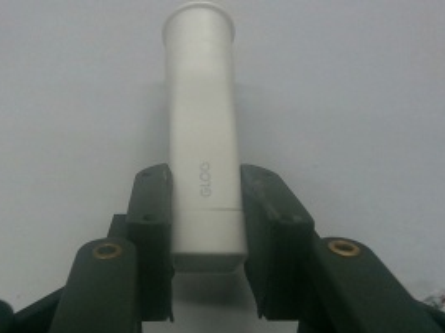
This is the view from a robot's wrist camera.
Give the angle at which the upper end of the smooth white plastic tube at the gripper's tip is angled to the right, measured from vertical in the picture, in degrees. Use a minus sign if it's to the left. -4
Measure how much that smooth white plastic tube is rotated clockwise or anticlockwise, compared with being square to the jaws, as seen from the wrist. 2° anticlockwise
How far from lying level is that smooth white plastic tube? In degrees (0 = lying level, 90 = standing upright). 6°
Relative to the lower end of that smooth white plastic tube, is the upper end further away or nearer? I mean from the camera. Further away
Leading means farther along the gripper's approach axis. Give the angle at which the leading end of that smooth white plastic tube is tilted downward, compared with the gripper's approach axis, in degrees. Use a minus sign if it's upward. -50
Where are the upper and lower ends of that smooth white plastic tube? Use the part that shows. (196, 2) and (214, 271)
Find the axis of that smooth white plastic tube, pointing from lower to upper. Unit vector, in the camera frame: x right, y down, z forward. x=-0.08, y=-0.89, z=0.46
